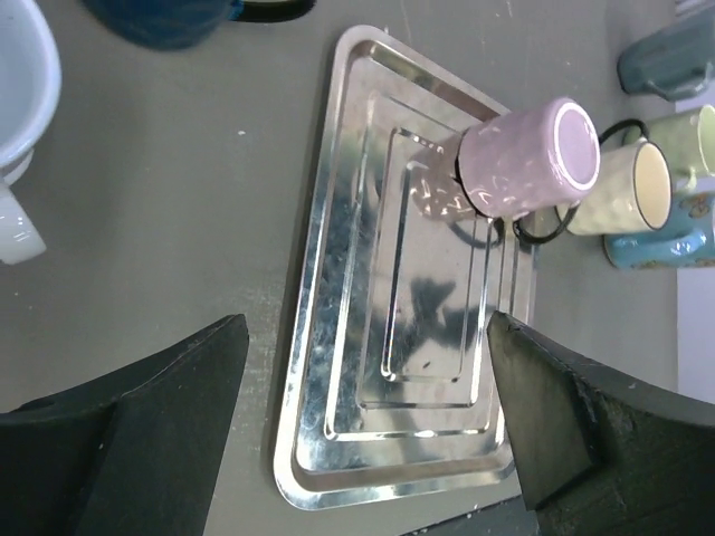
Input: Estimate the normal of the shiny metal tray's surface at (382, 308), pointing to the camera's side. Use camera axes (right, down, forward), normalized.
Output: [0.57, -0.03, -0.82]
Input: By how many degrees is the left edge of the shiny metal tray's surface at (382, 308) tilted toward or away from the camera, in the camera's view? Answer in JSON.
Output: {"direction": "toward", "degrees": 38}
